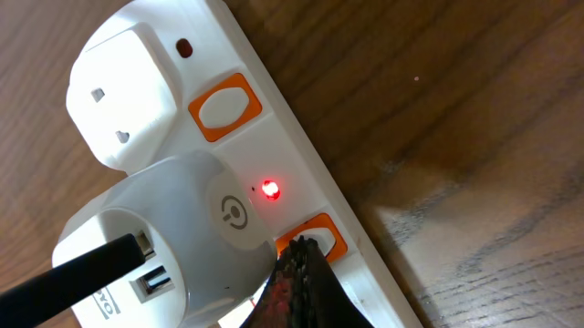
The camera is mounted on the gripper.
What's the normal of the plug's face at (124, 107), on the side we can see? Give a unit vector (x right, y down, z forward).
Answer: x=-0.32, y=0.23, z=-0.92
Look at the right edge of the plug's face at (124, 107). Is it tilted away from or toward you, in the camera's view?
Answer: toward
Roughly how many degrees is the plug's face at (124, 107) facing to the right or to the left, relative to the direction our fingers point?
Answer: left by 19°
